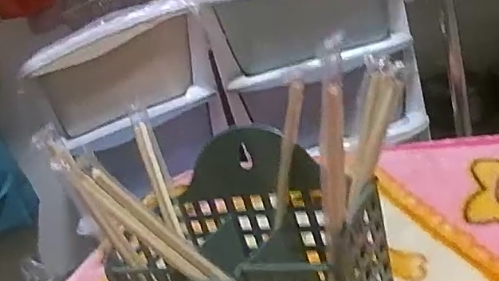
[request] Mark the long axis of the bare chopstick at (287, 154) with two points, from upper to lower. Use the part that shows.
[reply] (298, 77) and (278, 230)
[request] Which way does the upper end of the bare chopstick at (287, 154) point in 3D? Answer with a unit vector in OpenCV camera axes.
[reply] x=0.09, y=-0.96, z=-0.28
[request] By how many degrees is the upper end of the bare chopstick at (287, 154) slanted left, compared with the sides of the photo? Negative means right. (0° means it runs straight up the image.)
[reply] -8
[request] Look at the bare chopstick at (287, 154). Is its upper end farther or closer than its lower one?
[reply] closer
